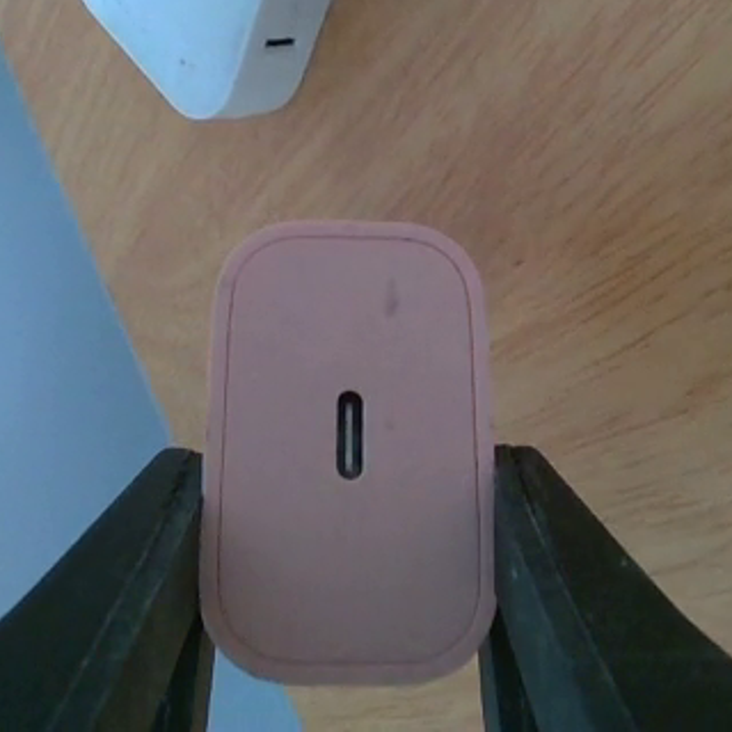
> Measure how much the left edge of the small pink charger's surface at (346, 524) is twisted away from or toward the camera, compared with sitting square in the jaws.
Toward the camera by 1°.
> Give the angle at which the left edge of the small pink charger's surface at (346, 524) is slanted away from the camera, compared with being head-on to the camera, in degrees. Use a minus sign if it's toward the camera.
-1
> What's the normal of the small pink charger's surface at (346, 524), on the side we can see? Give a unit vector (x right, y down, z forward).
(0.03, -0.18, -0.98)
